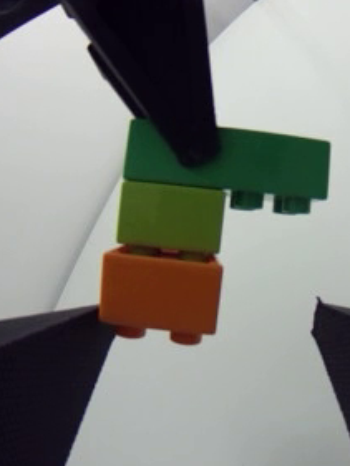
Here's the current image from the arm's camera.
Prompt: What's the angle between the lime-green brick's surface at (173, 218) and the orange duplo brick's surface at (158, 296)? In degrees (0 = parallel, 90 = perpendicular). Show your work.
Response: Normal (right, down, forward): x=-0.04, y=0.02, z=-1.00
Other normal: x=-0.06, y=0.02, z=-1.00
Result: 1 degree

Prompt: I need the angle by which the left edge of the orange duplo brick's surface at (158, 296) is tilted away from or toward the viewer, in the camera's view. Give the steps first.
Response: Normal (right, down, forward): x=-0.06, y=0.02, z=-1.00
Result: 6 degrees away

